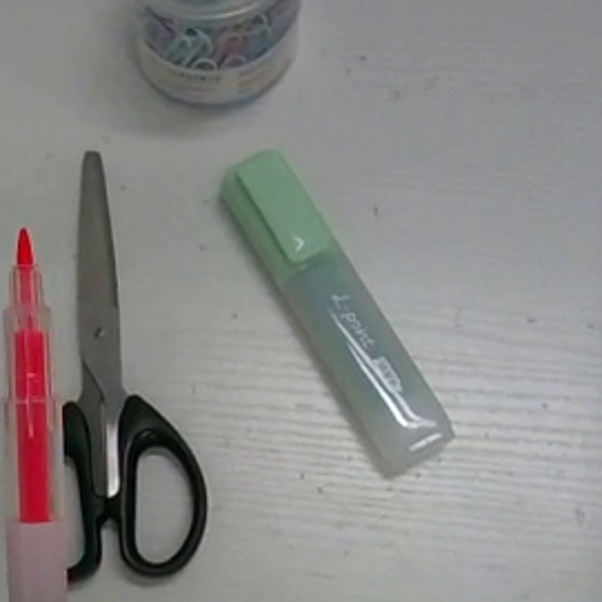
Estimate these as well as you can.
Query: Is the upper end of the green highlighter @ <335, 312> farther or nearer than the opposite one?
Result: farther
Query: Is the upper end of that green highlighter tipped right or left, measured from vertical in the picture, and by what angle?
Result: 31° left
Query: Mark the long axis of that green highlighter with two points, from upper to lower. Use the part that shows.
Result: <243, 160> and <425, 462>
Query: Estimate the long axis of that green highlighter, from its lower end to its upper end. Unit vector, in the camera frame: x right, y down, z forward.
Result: (-0.51, -0.83, 0.24)
